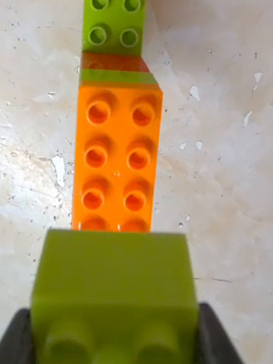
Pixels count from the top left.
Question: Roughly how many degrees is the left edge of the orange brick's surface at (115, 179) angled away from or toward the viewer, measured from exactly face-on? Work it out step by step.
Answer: Normal (right, down, forward): (0.04, 0.39, -0.92)
Result: 0 deg.

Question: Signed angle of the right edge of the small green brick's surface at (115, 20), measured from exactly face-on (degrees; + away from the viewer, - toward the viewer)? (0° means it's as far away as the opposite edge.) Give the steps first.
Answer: Normal (right, down, forward): (0.09, 0.43, -0.90)
Result: 3

